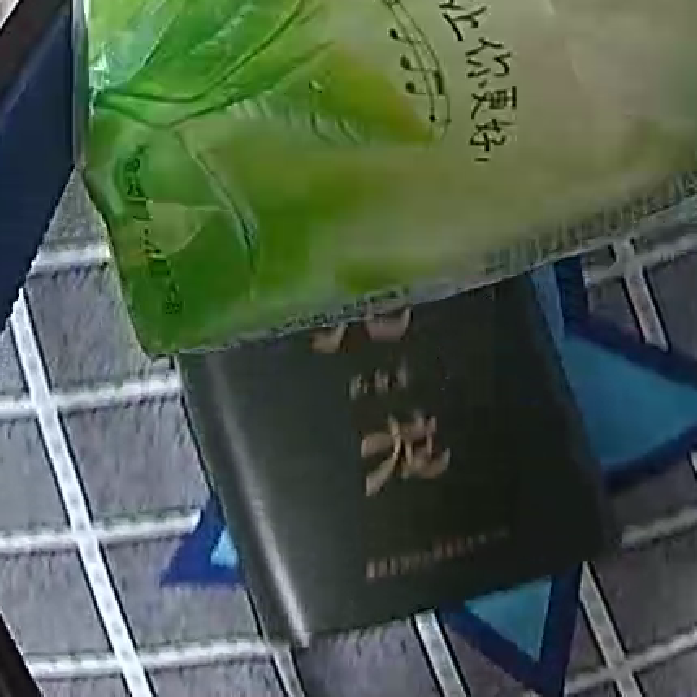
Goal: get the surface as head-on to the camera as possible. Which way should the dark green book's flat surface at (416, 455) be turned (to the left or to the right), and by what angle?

turn it 6 degrees left

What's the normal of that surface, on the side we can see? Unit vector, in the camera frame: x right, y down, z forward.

(0.04, 0.00, -1.00)

